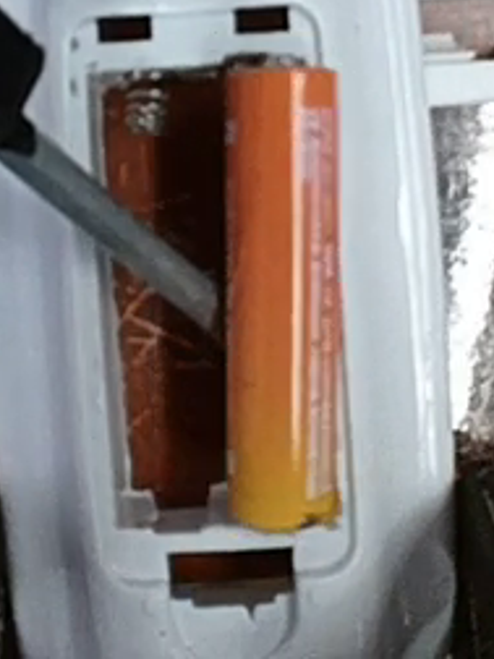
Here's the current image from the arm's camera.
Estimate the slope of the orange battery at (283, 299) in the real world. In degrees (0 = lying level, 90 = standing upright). 7 degrees.
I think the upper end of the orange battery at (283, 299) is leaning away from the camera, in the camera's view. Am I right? No.
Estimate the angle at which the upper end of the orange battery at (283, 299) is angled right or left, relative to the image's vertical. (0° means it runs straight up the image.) 0 degrees.
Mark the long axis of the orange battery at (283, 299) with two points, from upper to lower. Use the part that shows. (281, 65) and (282, 532)
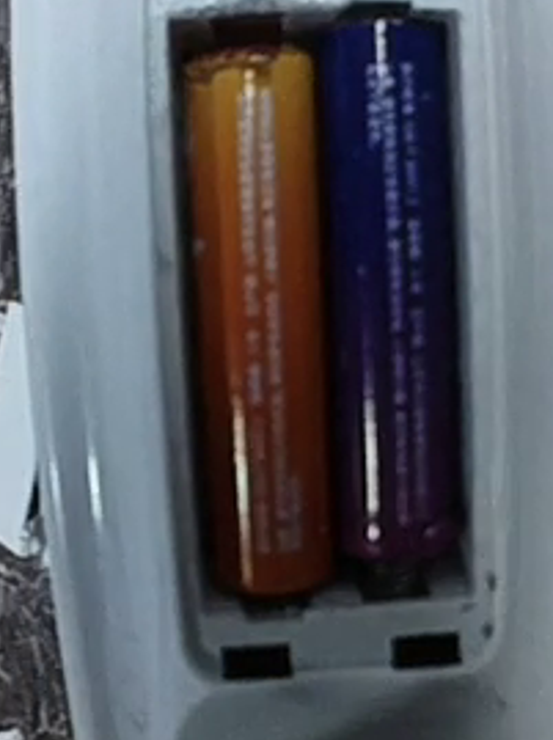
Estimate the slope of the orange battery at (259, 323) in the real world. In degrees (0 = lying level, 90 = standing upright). 9 degrees.
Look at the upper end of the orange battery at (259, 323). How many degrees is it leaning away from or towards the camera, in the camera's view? 6 degrees towards the camera.
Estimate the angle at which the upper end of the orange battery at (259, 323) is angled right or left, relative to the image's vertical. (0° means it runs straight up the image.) 2 degrees left.
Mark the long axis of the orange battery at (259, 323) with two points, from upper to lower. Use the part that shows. (250, 48) and (271, 598)
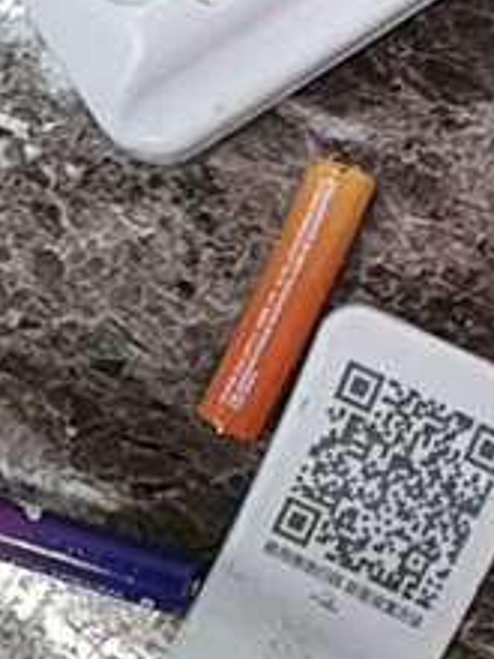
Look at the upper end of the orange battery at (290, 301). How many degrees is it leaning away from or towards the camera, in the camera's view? 0 degrees.
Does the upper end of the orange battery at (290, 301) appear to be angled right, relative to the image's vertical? Yes.
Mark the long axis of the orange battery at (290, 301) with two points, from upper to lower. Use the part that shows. (350, 165) and (225, 433)
